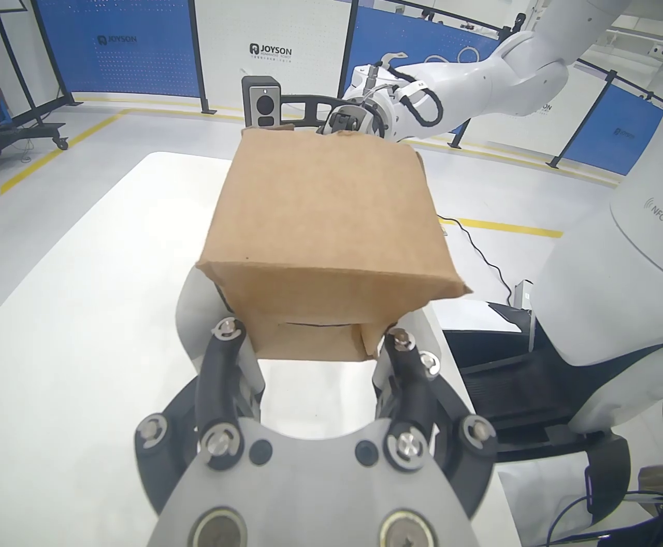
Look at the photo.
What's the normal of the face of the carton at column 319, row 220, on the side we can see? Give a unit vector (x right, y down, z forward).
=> [0.14, -0.52, -0.84]
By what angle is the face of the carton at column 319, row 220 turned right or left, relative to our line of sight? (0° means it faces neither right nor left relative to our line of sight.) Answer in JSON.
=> {"direction": "right", "degrees": 8}
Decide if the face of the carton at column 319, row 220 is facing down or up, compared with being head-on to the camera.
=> up
